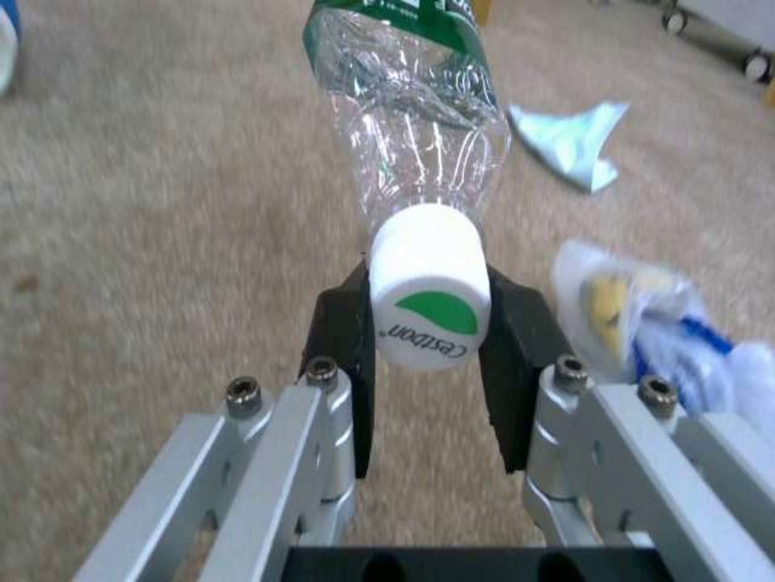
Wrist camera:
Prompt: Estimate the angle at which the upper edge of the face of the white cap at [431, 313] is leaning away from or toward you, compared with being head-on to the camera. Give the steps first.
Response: Normal (right, down, forward): (0.00, 0.67, -0.75)
Result: 44° toward me.

